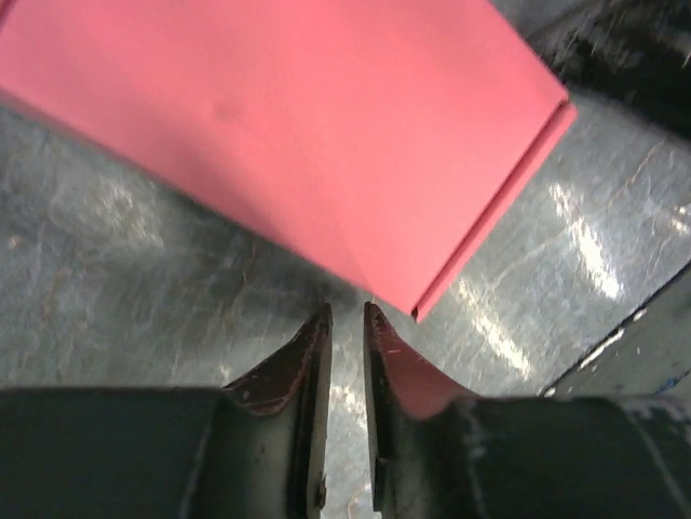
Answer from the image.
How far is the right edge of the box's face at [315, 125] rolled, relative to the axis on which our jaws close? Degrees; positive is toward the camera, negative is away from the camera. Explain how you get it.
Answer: Normal (right, down, forward): [0.29, 0.36, -0.89]
Line between the fingertips: [1.00, -0.01, -0.01]
Result: -17
